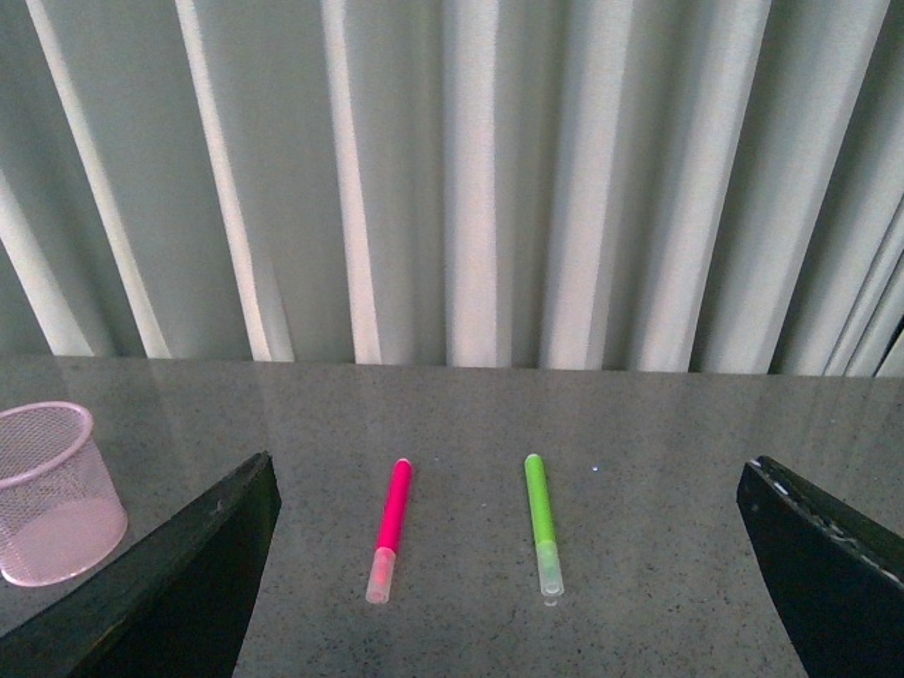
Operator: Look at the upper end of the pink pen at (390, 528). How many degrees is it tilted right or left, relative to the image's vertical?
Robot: 11 degrees right
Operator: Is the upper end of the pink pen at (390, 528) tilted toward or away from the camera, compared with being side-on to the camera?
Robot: away
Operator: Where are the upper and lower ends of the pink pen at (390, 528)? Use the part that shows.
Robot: (404, 458) and (375, 603)
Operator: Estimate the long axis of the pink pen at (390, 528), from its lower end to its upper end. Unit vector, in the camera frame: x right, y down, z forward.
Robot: (0.06, -0.50, 0.86)
